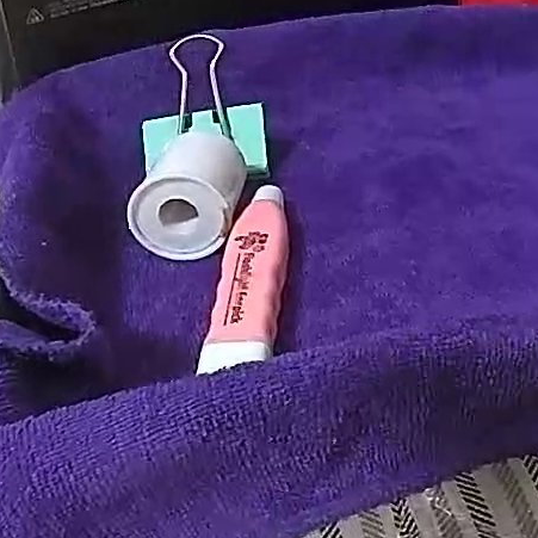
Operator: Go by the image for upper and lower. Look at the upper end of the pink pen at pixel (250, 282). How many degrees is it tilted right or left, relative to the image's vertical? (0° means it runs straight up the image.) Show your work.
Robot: Ends: upper (272, 186); lower (232, 379)
Result: Right by 12°
